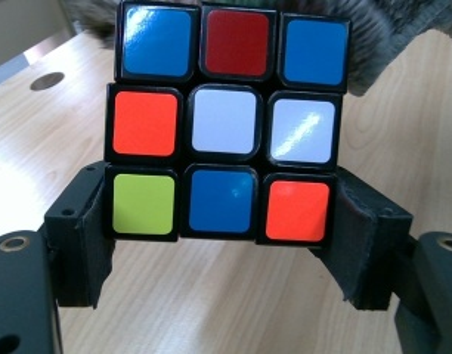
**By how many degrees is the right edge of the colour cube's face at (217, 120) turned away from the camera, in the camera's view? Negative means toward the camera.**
6

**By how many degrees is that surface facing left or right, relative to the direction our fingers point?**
1 degree left

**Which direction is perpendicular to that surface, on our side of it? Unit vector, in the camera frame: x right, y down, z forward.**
x=0.13, y=0.09, z=-0.99

